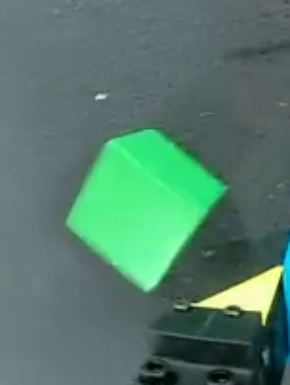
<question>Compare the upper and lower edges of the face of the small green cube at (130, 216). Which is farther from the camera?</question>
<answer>lower</answer>
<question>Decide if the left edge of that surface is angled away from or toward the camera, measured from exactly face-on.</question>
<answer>away</answer>
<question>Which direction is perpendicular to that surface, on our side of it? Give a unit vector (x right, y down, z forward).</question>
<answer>[-0.38, 0.21, -0.90]</answer>
